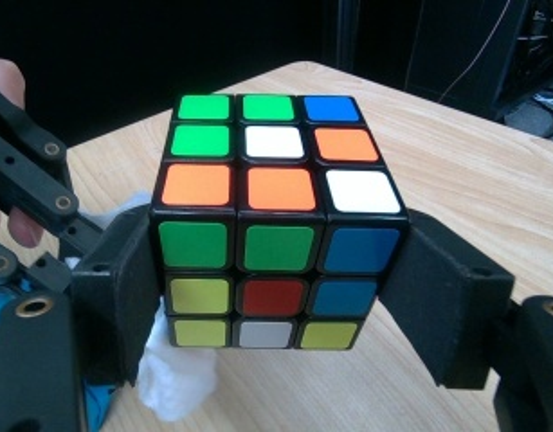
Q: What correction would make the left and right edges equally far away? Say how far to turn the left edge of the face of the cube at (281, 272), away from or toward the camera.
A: turn it away from the camera by 8°
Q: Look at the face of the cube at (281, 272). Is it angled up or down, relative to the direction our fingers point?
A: down
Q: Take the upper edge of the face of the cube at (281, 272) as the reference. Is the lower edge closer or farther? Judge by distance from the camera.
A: farther
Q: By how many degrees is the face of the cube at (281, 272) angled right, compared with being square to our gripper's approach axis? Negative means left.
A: 0
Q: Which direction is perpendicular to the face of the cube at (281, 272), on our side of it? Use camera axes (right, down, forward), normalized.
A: x=0.09, y=0.65, z=-0.76
